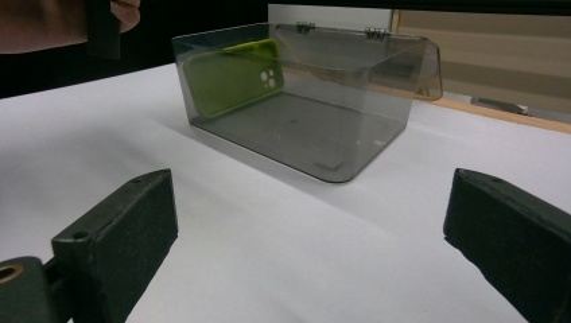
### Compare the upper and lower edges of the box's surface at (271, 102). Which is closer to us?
Upper.

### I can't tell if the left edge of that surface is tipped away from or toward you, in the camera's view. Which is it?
Away.

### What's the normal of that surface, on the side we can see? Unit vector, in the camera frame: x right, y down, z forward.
(-0.62, 0.43, -0.65)

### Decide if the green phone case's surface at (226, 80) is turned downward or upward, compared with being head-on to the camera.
Down.

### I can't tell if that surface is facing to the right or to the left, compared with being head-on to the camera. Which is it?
Left.

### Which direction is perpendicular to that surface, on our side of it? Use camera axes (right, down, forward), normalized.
(-0.63, 0.43, -0.65)

